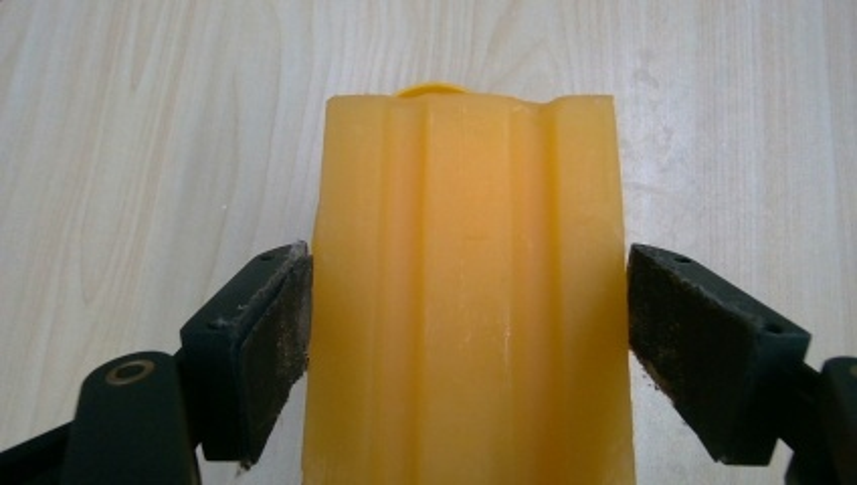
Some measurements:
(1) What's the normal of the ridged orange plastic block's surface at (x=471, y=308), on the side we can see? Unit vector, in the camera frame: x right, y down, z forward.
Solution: x=-0.03, y=-0.17, z=-0.98
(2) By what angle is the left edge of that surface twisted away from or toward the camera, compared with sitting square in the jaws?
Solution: Away by 2°.
